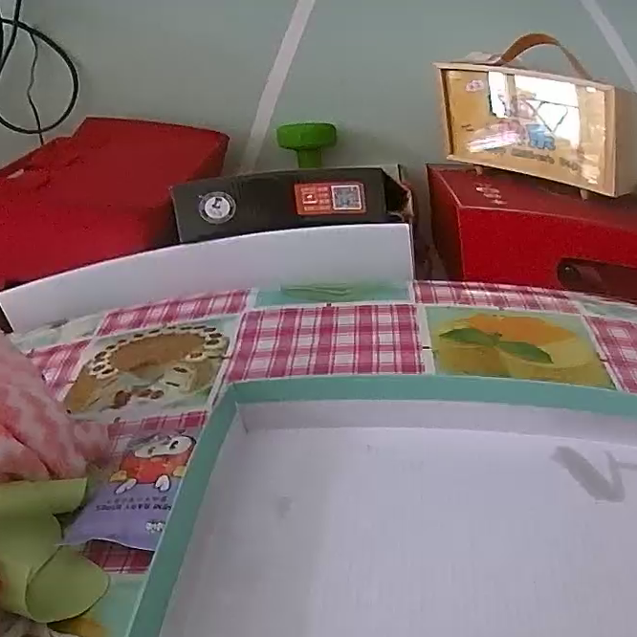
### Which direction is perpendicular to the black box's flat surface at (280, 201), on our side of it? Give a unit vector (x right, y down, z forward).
(0.01, 0.11, -0.99)

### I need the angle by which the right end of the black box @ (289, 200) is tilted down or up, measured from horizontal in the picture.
5° up

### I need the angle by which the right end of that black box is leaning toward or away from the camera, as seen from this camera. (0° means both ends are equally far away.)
1° toward the camera

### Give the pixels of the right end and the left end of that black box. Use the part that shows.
(407, 196) and (173, 217)

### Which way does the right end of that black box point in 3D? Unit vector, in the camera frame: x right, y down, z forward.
(1.00, -0.09, 0.00)

